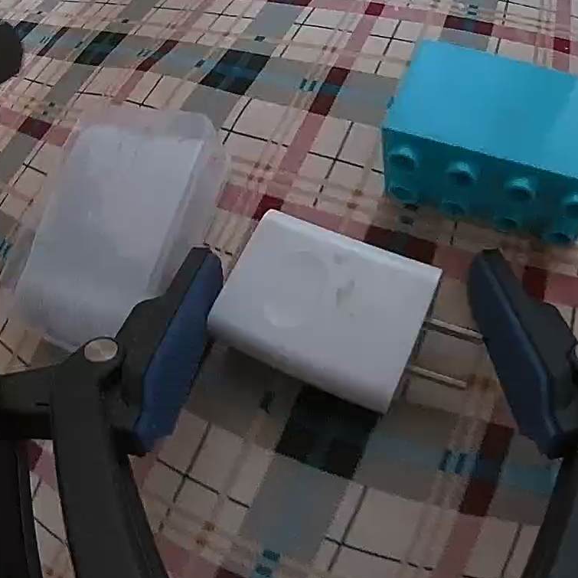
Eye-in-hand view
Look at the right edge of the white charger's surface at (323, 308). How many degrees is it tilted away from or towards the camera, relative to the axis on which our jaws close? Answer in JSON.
{"direction": "towards", "degrees": 6}
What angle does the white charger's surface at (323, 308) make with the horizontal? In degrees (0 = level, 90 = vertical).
4 degrees.
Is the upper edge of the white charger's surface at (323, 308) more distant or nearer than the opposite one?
More distant.
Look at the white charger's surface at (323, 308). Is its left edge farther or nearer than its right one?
Farther.
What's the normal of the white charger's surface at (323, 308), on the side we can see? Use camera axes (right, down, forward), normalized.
[-0.20, -0.28, -0.94]
